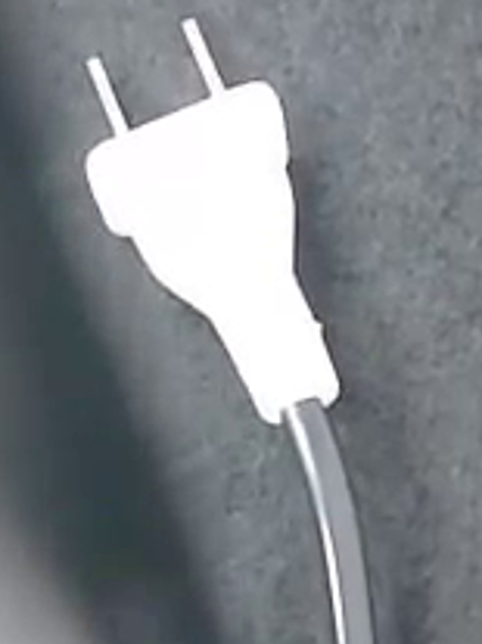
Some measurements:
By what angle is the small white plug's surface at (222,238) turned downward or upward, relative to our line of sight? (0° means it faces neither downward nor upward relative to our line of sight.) 19° upward.
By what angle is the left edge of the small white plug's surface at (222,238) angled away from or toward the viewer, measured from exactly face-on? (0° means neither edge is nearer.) 4° away from the viewer.
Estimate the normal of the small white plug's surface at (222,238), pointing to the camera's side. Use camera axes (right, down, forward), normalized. (-0.06, -0.27, -0.96)
